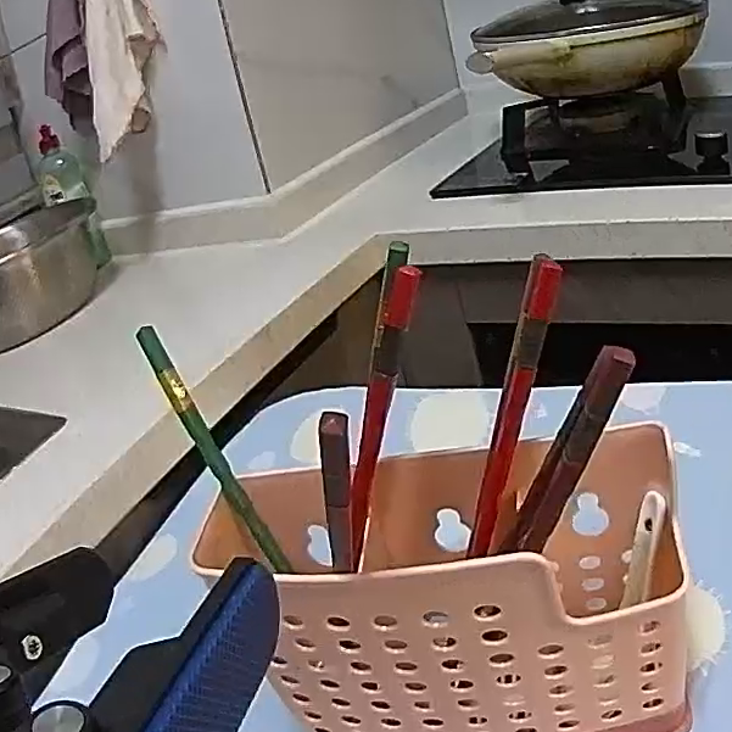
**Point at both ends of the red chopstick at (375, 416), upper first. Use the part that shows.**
(406, 264) and (349, 569)

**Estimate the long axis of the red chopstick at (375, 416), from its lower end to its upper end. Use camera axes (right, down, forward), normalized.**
x=0.17, y=-0.89, z=-0.42

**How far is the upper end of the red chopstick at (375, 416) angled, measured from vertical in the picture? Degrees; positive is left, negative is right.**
-11

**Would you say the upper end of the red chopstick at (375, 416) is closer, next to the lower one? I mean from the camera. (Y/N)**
Y

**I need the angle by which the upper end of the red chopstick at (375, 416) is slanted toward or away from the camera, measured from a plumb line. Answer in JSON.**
{"direction": "toward", "degrees": 1}

